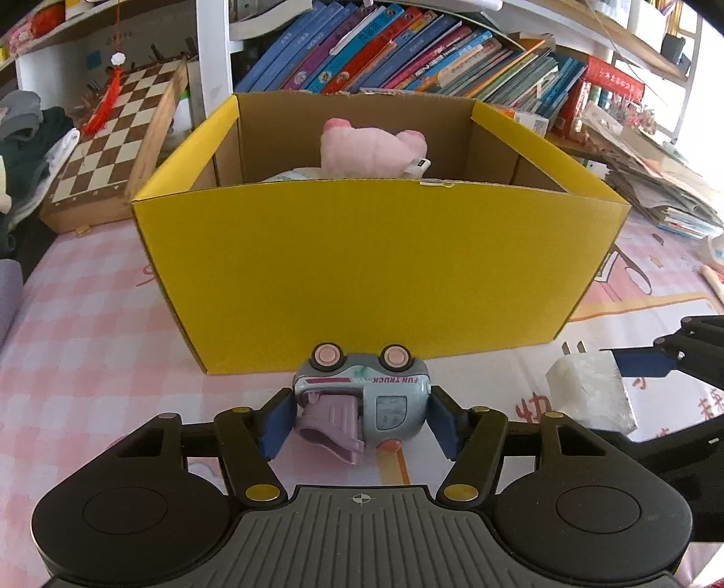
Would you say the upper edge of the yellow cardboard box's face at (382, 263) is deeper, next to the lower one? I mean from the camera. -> No
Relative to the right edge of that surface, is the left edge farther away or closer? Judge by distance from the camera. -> Closer
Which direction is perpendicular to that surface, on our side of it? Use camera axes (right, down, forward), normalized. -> [0.14, 0.69, -0.71]
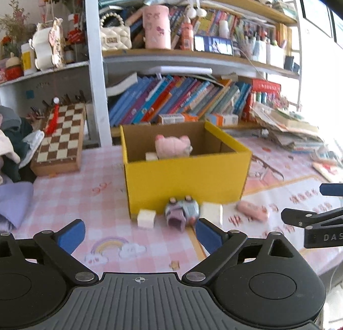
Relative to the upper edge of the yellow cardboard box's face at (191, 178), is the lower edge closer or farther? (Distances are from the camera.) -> Farther
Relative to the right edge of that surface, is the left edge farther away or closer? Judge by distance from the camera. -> Closer
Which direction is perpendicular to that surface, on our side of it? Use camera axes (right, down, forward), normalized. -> [0.27, 0.47, -0.84]
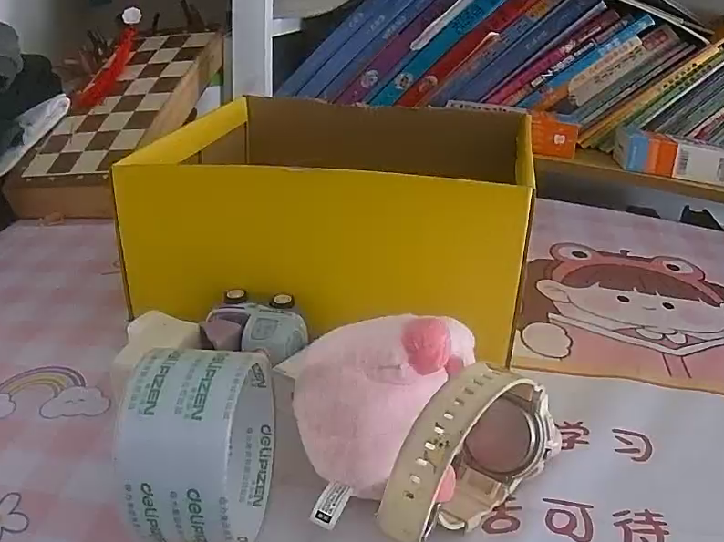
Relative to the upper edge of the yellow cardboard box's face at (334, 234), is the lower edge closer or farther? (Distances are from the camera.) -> Farther
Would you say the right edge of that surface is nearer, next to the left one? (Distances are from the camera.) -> Yes
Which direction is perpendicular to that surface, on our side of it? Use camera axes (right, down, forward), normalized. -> [-0.20, 0.40, -0.89]
